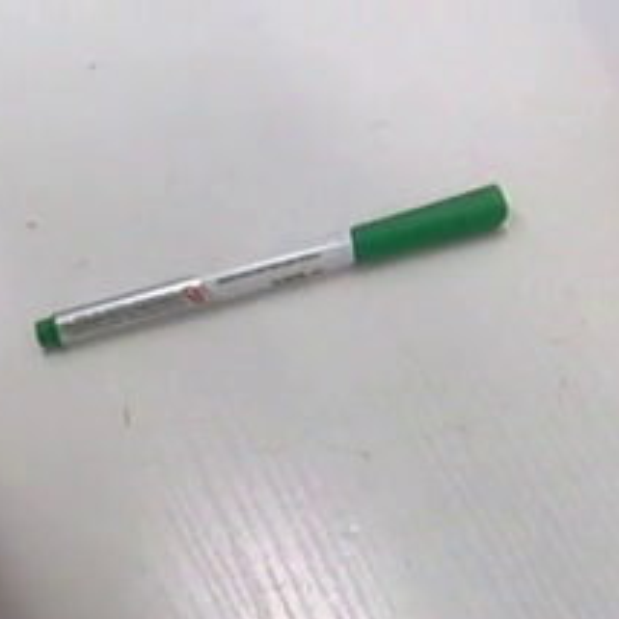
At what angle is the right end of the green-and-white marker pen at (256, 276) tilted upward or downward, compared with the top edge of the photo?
Up by 16 deg.
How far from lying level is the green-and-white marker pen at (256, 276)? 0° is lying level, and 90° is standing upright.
1 deg.
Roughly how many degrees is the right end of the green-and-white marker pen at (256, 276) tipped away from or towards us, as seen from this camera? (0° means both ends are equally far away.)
Towards by 2 deg.
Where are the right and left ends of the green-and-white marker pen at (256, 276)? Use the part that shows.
(507, 205) and (37, 339)
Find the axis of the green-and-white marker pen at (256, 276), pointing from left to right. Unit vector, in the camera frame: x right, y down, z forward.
(0.98, -0.22, 0.01)
